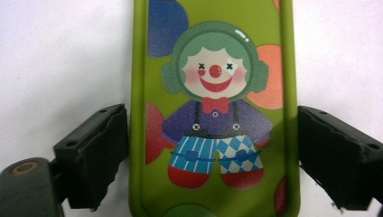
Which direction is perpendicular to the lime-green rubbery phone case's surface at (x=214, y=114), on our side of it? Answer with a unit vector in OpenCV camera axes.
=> (-0.01, -0.08, -1.00)
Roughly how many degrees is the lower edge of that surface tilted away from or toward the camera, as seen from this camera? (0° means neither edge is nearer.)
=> Toward by 3°.
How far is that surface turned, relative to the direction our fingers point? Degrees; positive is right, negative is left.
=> -1
